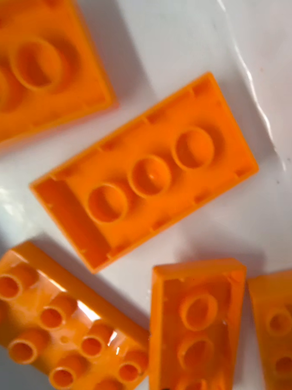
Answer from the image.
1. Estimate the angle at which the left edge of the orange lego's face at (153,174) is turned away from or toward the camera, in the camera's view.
9 deg away
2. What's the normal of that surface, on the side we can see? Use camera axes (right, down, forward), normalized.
x=-0.17, y=0.13, z=-0.98
